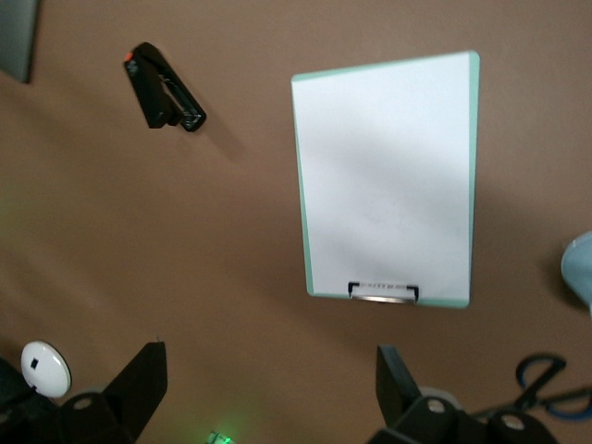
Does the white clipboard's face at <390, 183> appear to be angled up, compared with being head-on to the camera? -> nope
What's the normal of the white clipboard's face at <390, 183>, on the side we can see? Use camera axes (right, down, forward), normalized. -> x=-0.34, y=0.24, z=-0.91
